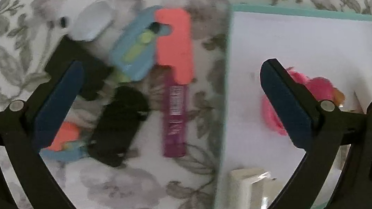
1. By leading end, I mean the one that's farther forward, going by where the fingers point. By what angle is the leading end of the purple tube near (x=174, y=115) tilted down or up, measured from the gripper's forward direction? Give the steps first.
Ends: upper (x=174, y=72); lower (x=175, y=157)
Axis, lower to upper (right, down, forward): x=-0.02, y=-1.00, z=-0.07
Fingers: x=-0.07, y=-0.69, z=0.72
Result: 51° up
